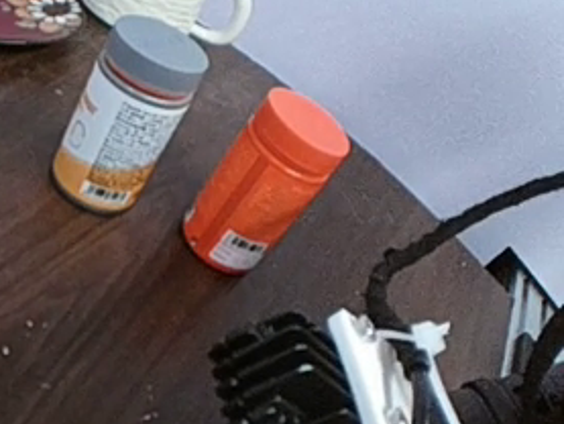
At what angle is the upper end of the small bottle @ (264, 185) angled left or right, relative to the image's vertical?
39° right
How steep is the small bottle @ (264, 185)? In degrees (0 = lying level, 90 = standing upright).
87°
